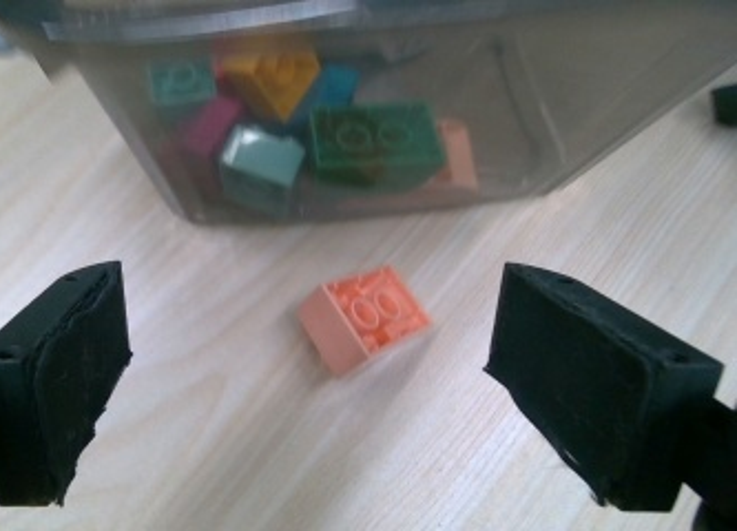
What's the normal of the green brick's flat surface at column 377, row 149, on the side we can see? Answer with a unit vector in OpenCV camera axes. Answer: [0.15, 0.96, -0.25]
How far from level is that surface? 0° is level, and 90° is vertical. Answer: 84°
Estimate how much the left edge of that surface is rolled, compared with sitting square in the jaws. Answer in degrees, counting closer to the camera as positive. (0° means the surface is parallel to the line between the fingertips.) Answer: 6
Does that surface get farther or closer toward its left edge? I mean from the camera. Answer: closer
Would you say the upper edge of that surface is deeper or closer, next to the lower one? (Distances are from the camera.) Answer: closer
